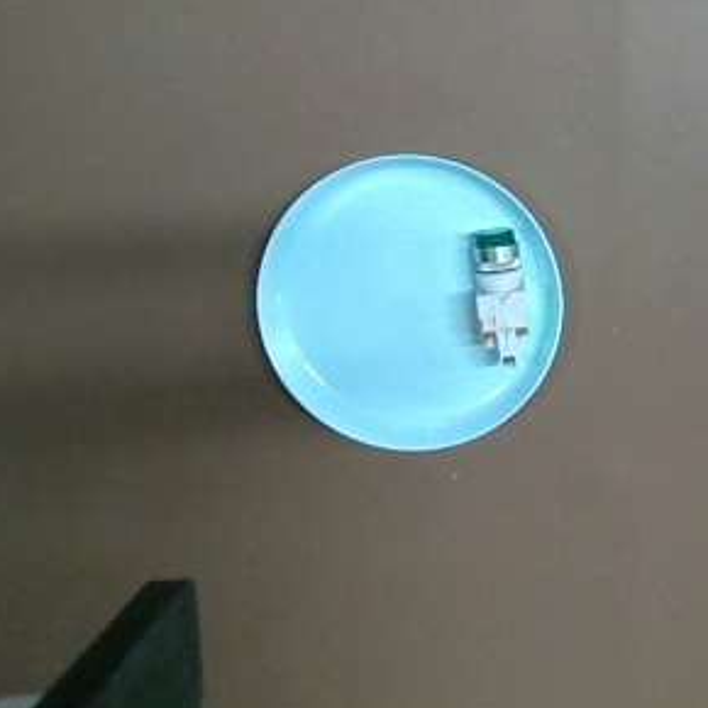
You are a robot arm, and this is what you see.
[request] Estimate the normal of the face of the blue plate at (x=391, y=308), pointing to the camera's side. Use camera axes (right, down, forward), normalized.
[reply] [-0.17, 0.30, -0.94]
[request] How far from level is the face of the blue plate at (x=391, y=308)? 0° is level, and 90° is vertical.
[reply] 0 degrees
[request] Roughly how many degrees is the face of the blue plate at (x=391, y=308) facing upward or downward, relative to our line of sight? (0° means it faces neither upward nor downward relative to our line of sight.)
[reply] 15 degrees downward
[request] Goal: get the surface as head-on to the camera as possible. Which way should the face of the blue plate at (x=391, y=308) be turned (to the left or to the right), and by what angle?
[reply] Turn it 8 degrees to the right
